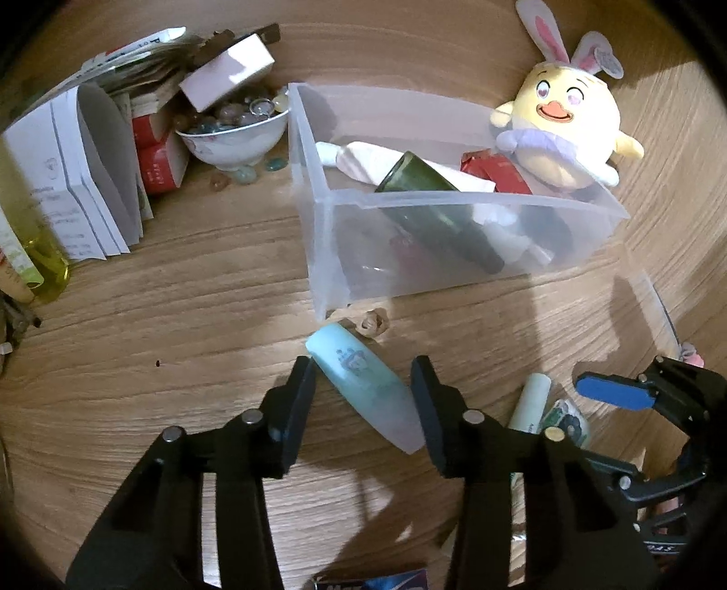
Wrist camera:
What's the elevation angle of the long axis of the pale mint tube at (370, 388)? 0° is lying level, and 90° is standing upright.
4°.
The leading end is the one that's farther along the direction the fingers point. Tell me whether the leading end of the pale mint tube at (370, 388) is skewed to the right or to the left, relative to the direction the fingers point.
To the left.
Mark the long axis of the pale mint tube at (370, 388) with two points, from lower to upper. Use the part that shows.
(423, 446) and (320, 328)
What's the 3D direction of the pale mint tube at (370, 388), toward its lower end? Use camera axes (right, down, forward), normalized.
[0.64, 0.70, -0.30]
